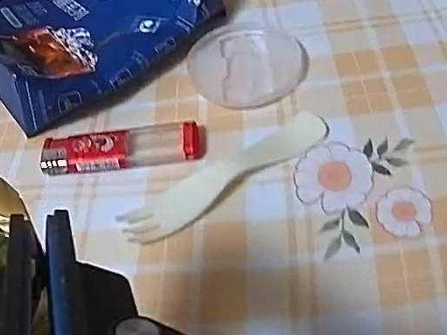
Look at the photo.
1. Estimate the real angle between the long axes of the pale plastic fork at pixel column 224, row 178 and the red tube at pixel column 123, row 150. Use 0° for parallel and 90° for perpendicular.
27°.
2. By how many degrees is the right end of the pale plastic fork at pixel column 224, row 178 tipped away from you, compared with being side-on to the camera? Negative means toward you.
14
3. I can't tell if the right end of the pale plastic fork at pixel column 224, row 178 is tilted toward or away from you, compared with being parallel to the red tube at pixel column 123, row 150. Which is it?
Away.
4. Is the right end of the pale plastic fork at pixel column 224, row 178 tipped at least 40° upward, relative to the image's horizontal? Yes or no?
No.
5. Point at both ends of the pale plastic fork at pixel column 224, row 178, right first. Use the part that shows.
column 321, row 115 and column 125, row 237
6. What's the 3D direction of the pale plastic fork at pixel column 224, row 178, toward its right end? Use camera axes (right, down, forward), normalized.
(0.83, -0.50, 0.24)
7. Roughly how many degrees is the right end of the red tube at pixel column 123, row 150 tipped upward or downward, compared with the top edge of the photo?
8° up.
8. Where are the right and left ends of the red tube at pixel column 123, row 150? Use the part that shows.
column 206, row 138 and column 39, row 160
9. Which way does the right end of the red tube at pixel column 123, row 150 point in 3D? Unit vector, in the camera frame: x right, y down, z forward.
(0.99, -0.13, 0.01)
